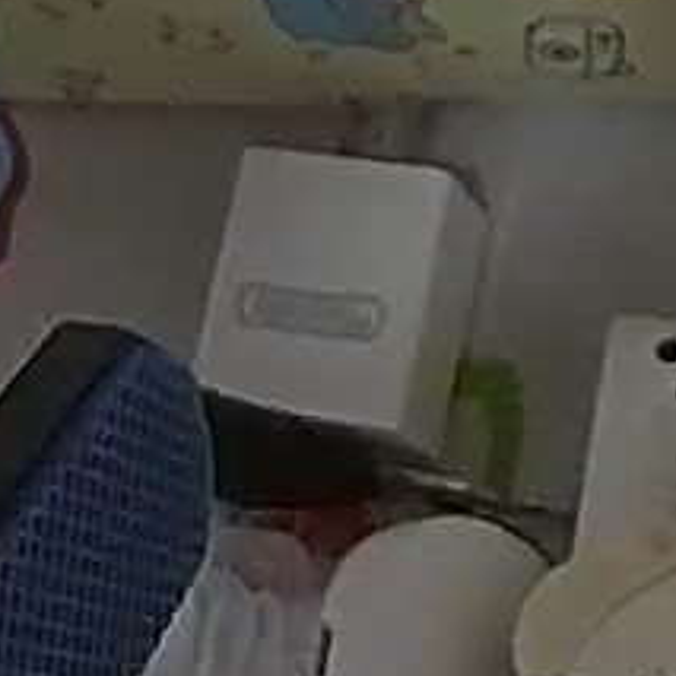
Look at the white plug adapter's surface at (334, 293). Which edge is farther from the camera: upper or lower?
upper
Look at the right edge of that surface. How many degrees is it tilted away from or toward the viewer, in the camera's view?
toward by 20°
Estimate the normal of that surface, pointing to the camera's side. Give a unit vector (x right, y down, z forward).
[-0.33, -0.31, -0.89]
